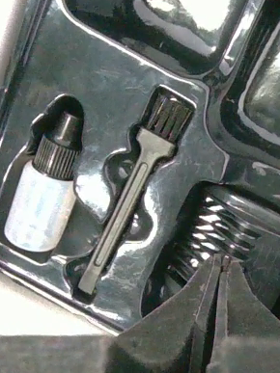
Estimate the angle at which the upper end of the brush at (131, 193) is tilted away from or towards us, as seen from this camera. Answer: 23° towards us
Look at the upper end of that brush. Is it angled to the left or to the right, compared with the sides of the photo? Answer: To the right
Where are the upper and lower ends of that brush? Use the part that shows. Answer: (177, 98) and (85, 292)
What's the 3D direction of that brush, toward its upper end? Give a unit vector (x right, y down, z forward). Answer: [0.40, -0.85, -0.34]
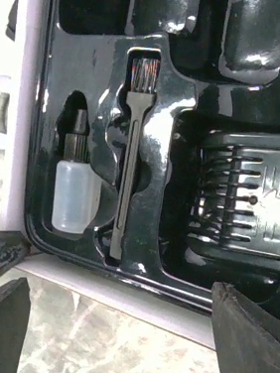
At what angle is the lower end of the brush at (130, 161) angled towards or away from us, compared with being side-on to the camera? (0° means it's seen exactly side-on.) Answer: 4° away from us
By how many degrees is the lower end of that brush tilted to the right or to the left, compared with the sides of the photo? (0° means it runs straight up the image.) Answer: 9° to the left
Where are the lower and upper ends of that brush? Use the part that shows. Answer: (115, 259) and (146, 57)
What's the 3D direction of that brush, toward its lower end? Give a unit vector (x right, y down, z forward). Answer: [-0.16, 0.98, 0.12]
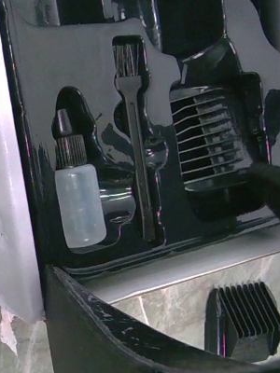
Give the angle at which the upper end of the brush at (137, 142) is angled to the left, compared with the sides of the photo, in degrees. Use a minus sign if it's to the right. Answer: 8
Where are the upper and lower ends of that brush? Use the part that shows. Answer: (122, 38) and (150, 241)
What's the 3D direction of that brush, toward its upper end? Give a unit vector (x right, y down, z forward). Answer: [-0.14, -0.99, -0.07]
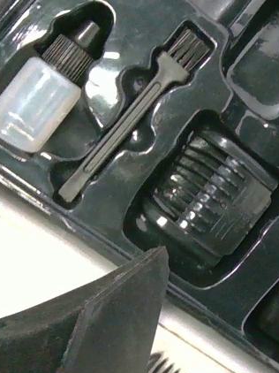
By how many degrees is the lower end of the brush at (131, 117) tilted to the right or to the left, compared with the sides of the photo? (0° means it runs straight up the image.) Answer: 40° to the left
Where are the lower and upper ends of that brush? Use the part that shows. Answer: (63, 199) and (199, 37)
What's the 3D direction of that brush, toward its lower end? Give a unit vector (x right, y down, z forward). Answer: [-0.62, 0.78, 0.12]
